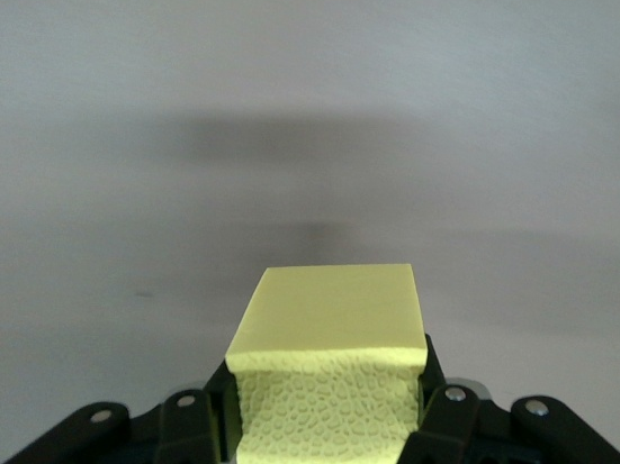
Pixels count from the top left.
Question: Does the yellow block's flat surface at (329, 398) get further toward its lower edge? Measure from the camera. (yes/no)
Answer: Yes

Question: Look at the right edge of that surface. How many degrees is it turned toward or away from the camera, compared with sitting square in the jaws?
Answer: 0°

